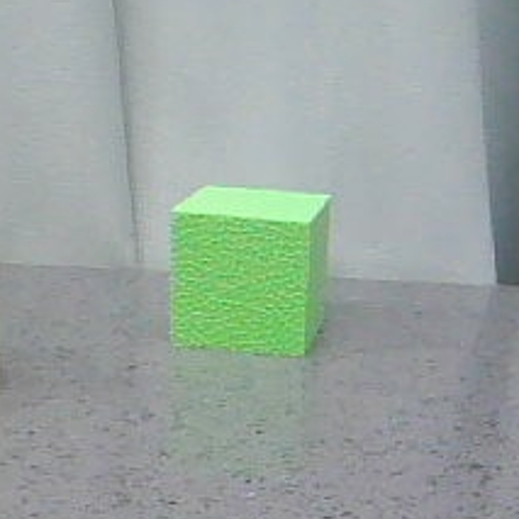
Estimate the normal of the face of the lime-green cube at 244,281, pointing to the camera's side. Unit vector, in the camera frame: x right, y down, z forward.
x=-0.19, y=0.29, z=-0.94
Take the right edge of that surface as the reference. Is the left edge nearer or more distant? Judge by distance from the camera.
More distant.
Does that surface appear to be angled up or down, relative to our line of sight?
Down.
